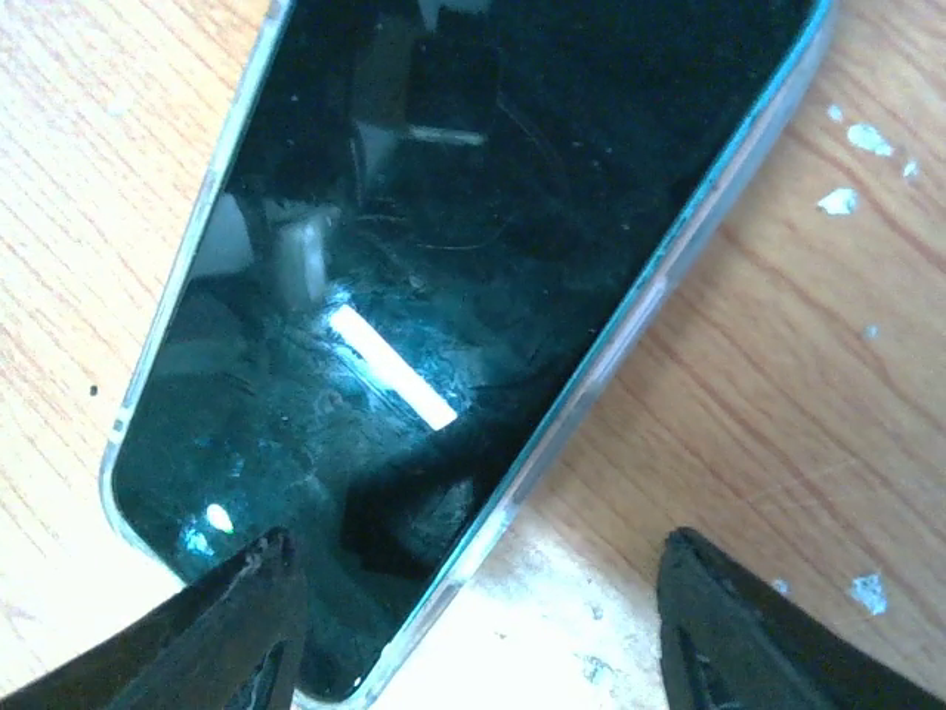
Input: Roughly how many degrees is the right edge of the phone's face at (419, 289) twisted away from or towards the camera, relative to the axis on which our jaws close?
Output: towards by 17°
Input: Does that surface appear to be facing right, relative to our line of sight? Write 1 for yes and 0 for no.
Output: 0
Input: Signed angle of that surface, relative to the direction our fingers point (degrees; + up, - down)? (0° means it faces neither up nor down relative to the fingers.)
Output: 21
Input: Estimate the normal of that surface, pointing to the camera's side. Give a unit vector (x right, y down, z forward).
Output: [-0.31, 0.12, -0.94]
